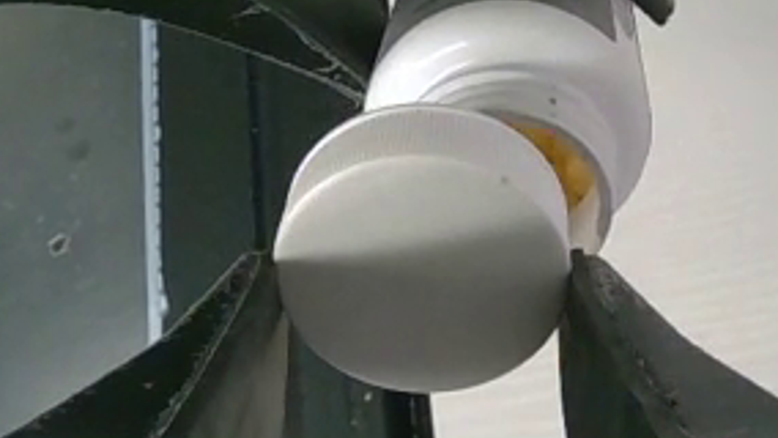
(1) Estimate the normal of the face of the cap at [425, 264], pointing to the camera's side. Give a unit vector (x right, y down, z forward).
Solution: [-0.10, 0.56, -0.83]
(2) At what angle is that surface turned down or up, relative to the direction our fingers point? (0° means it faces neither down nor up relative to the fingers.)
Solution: 20 degrees up
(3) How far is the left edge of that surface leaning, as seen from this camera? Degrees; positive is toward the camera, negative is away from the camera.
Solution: -5
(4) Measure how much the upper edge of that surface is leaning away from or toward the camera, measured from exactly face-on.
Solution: 36 degrees toward the camera
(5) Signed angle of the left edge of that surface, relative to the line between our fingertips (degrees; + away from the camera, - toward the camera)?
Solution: 3
